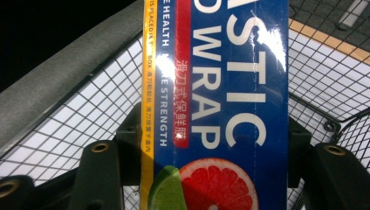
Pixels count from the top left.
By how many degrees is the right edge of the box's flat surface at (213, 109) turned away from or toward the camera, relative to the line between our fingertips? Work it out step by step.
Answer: Normal (right, down, forward): [-0.01, 0.02, -1.00]
Line between the fingertips: [1.00, 0.01, 0.01]
Result: 1° toward.
